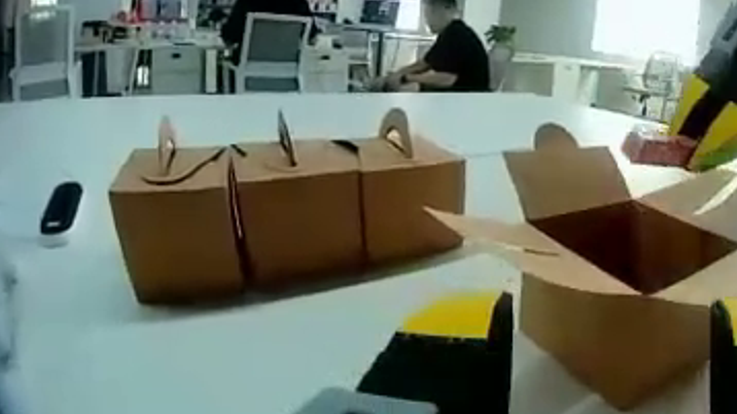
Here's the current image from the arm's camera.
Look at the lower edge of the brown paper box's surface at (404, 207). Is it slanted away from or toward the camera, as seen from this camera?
Away from the camera
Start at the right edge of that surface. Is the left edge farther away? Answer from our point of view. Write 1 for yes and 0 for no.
0
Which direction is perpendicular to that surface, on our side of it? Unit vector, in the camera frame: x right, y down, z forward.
(0.35, 0.37, -0.86)
